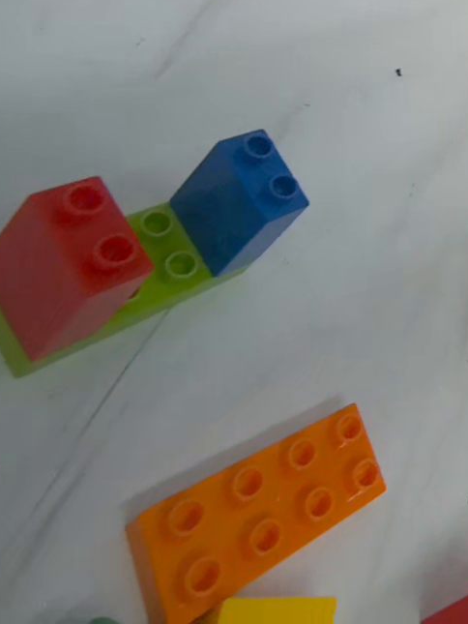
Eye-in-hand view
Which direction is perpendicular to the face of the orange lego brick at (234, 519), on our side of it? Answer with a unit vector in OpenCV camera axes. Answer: [0.32, -0.38, -0.87]
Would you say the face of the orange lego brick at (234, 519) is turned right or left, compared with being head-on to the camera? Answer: right
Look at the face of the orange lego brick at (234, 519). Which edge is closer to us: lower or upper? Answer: the lower edge
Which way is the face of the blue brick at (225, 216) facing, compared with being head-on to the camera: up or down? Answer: down
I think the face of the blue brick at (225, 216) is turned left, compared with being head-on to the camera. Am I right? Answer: yes
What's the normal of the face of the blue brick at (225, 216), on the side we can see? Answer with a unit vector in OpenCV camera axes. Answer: [-0.77, 0.42, -0.48]
